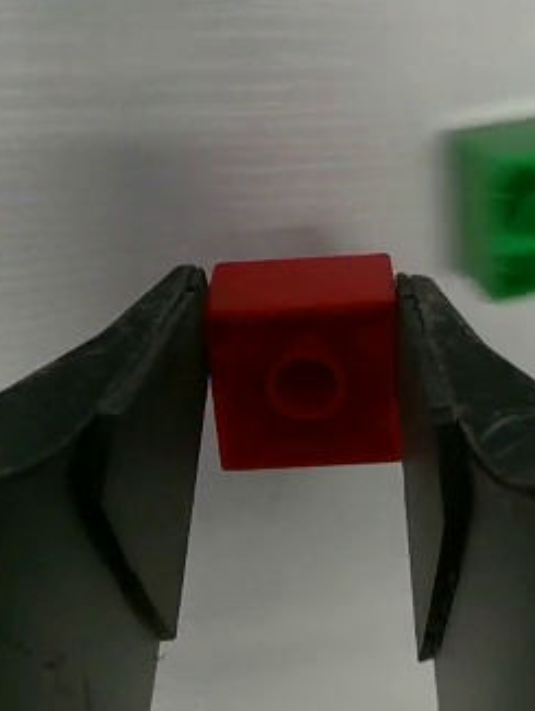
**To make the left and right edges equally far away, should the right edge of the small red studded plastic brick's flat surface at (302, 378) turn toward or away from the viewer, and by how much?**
0°.

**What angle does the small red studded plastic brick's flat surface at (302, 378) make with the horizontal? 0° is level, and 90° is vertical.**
13°.

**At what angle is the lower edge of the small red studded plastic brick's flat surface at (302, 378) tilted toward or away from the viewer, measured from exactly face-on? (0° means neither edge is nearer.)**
34° away.

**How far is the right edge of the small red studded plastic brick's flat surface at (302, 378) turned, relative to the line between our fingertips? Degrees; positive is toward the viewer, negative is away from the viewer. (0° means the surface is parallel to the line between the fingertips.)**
-2

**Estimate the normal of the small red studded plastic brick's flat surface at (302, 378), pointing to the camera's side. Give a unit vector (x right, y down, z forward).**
(-0.04, 0.54, -0.84)

